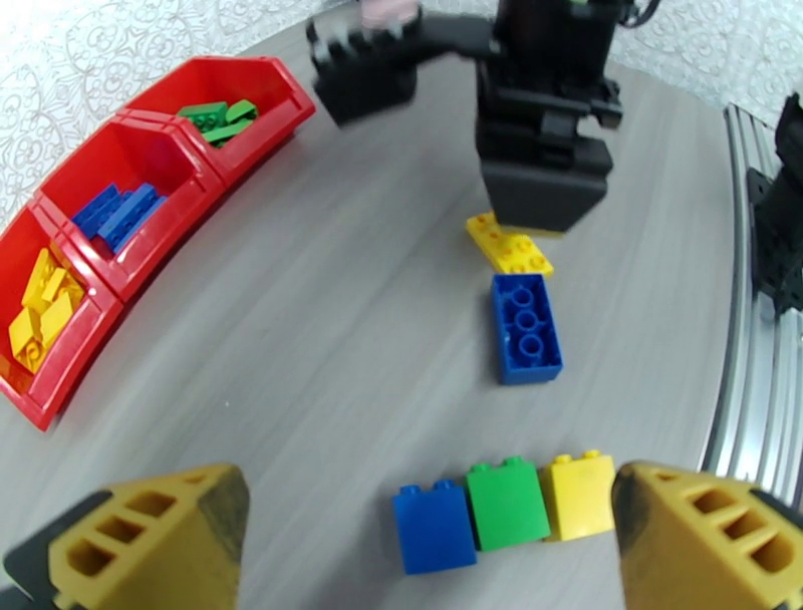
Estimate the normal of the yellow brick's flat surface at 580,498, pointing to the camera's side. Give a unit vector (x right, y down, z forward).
(-0.05, -0.54, -0.84)
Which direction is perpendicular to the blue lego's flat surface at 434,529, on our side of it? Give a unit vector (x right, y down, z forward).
(-0.06, -0.52, -0.85)
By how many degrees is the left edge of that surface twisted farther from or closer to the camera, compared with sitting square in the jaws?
2 degrees farther from the camera
